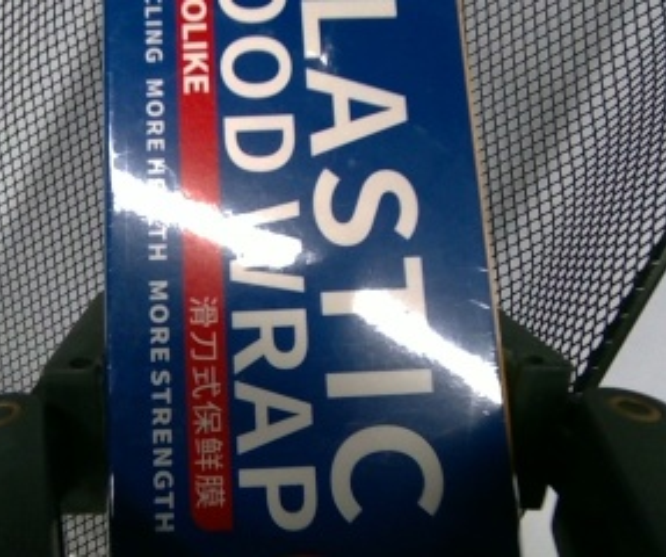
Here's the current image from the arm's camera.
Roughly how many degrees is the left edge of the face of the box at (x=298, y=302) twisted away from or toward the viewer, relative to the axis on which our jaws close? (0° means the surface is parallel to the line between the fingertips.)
0 degrees
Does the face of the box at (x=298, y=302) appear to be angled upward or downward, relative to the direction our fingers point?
up
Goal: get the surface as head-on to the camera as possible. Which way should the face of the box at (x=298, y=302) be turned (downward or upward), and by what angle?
turn it 4 degrees down
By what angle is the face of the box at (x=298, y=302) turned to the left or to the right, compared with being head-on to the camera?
7 degrees right
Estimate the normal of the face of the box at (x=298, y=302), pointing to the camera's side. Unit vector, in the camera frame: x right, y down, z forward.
x=0.19, y=-0.11, z=-0.98
